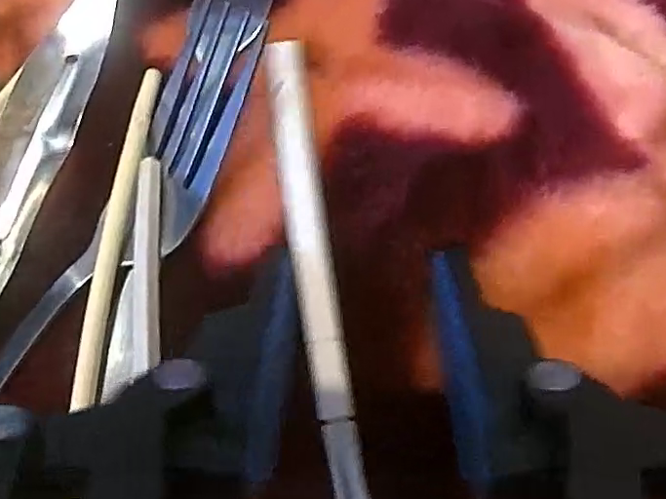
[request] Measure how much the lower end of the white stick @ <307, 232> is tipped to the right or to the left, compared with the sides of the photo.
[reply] 9 deg right
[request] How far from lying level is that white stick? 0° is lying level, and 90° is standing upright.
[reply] 1 deg
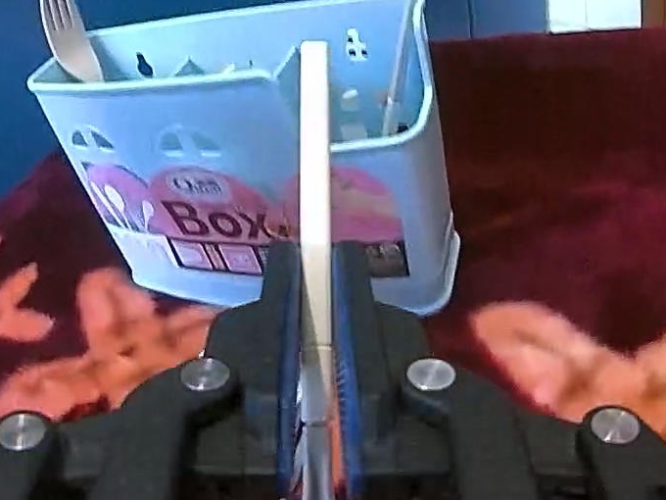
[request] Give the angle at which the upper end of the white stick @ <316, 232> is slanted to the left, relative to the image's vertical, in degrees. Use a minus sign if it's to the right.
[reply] 0
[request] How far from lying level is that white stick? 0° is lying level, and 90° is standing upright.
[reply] 35 deg
